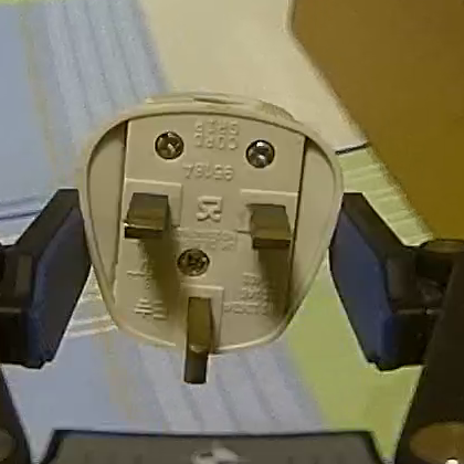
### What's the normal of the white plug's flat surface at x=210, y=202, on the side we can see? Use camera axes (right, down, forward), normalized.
[0.02, 0.10, -0.99]

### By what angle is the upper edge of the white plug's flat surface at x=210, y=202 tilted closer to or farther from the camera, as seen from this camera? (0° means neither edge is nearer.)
Closer by 4°

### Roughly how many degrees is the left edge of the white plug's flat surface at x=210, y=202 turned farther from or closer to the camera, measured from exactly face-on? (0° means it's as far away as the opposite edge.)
0°

